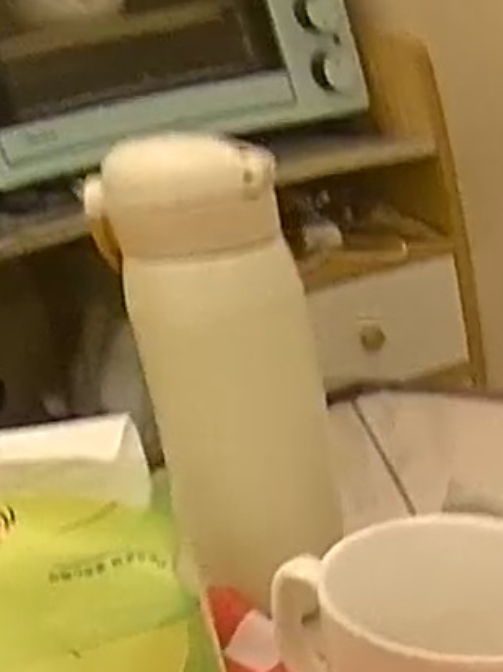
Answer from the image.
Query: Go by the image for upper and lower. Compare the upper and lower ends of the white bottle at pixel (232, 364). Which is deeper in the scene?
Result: Lower.
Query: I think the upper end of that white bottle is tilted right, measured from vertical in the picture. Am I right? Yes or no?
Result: No.
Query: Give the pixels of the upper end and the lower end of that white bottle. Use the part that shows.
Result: (169, 133) and (279, 599)
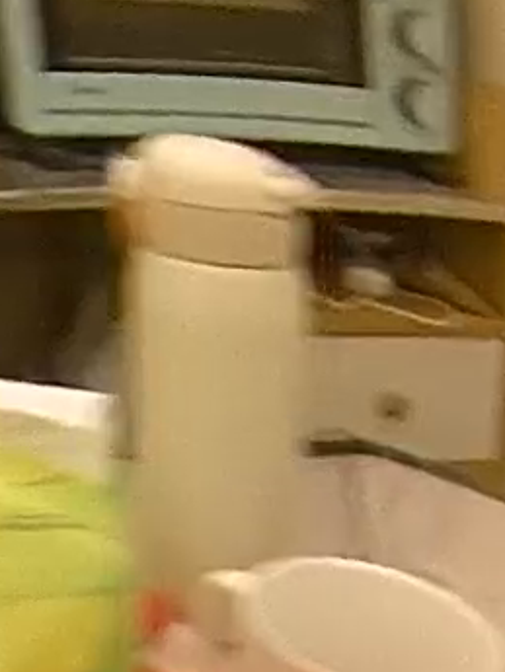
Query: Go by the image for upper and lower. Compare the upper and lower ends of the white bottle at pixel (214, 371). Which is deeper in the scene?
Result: Lower.
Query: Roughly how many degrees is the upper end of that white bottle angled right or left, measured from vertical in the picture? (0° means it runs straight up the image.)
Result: 2° right.
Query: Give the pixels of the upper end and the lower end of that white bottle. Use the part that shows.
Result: (213, 138) and (200, 605)
